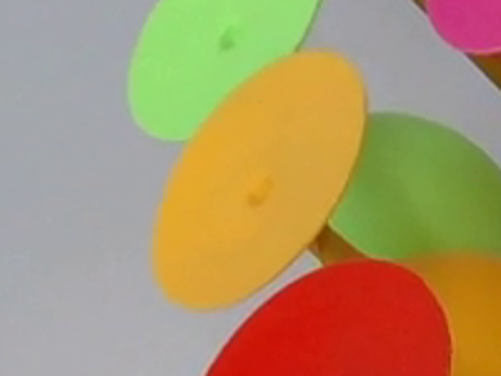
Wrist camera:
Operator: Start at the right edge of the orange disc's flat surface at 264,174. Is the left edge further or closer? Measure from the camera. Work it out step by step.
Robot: Normal (right, down, forward): [-0.62, -0.56, -0.56]
Result: further
